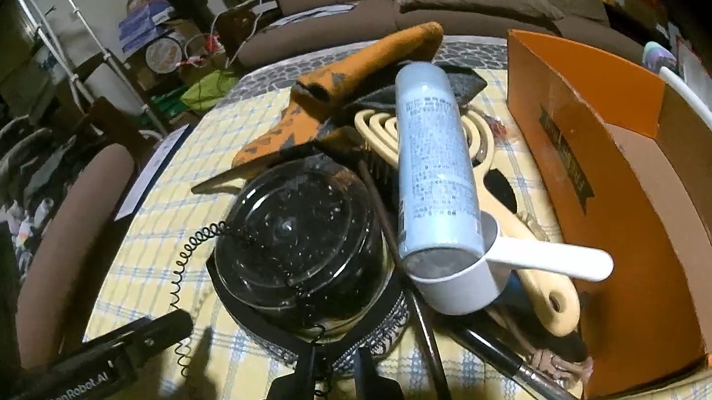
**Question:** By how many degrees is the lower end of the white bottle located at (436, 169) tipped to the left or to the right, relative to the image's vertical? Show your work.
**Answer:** Ends: lower (442, 278); upper (419, 62)
Result: to the right by 6°

